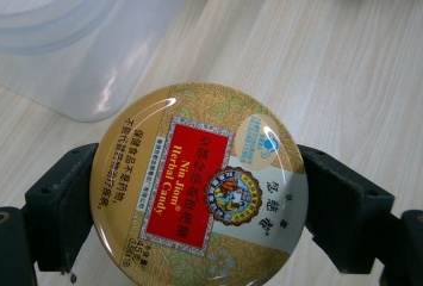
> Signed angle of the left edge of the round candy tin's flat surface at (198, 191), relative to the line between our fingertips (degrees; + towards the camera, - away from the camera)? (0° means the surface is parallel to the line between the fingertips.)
-1
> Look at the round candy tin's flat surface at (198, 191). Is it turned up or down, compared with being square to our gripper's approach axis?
Up.
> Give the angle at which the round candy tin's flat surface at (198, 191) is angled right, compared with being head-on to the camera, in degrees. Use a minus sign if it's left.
5
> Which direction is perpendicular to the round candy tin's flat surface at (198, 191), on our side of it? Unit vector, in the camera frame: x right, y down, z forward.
[0.14, -0.12, -0.98]
